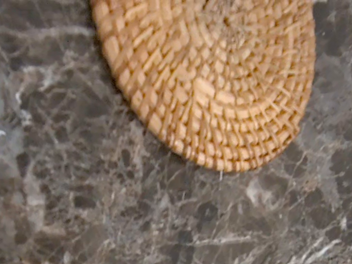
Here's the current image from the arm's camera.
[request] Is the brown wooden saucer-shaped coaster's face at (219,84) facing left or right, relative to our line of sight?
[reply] right
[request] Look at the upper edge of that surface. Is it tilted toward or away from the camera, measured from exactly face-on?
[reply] away from the camera
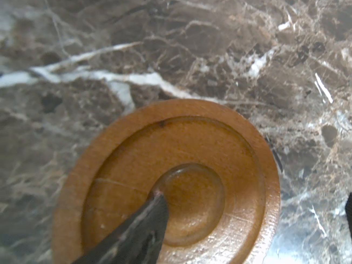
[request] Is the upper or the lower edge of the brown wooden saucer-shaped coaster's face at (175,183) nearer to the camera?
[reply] the upper edge
